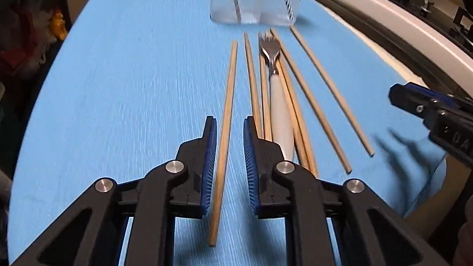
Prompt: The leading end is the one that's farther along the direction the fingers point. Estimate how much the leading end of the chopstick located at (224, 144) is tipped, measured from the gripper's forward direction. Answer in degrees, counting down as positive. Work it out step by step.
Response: Ends: upper (235, 40); lower (212, 246)
Axis, lower to upper (right, down, forward): [0.05, -0.79, 0.62]
Fingers: [-0.03, -0.53, 0.85]
Result: -20

